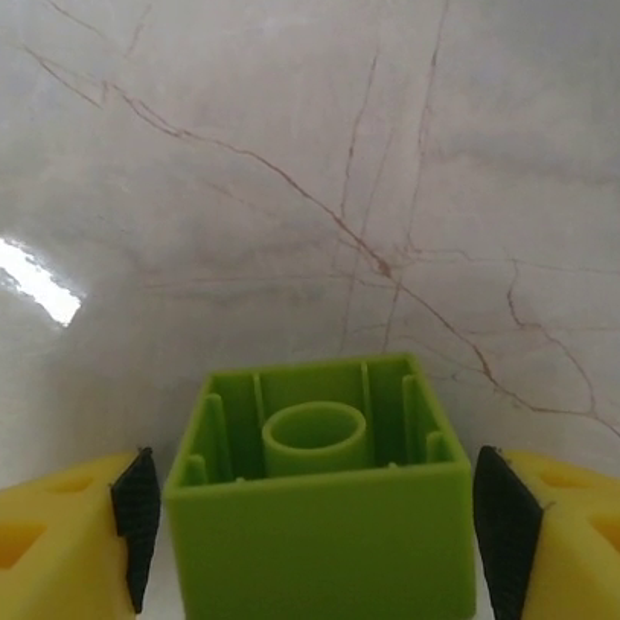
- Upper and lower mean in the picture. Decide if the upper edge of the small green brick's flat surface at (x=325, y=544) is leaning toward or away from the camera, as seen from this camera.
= Toward.
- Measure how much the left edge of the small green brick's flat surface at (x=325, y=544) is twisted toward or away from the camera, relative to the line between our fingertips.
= 1° toward.
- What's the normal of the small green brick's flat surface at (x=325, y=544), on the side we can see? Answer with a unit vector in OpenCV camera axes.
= (0.02, 0.25, -0.97)
